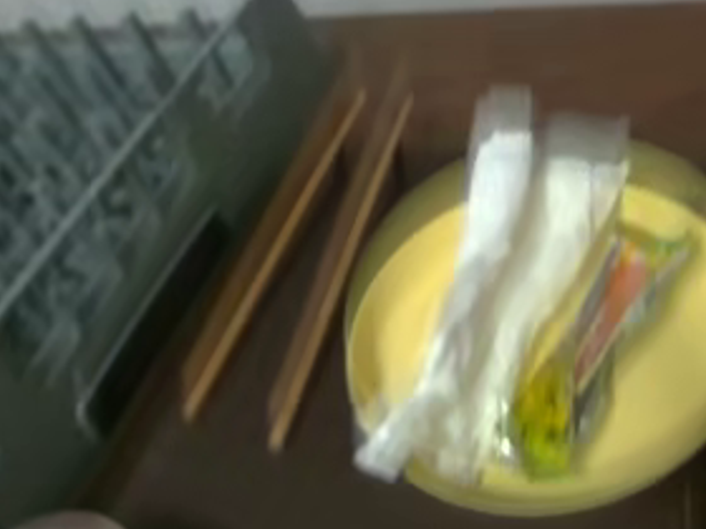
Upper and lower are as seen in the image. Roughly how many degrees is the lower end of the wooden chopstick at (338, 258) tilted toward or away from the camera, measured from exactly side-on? Toward the camera by 38 degrees.
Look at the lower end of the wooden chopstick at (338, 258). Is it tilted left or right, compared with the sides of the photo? Left.
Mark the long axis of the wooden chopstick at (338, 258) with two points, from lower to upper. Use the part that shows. (267, 447) and (408, 69)
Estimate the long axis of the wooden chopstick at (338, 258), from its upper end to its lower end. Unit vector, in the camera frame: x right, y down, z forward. (-0.27, 0.76, -0.58)
